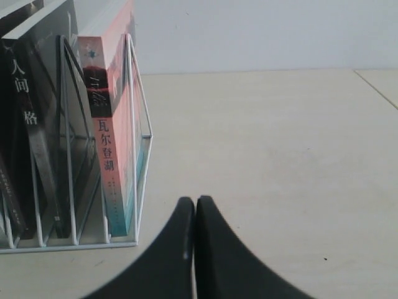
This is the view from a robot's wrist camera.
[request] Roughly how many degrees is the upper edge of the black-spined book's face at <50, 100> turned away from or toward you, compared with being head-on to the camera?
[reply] Toward by 2°
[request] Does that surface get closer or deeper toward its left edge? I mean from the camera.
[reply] Closer
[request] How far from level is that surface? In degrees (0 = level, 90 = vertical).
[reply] 85°
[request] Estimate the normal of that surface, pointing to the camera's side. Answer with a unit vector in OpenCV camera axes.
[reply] x=0.99, y=0.02, z=0.10
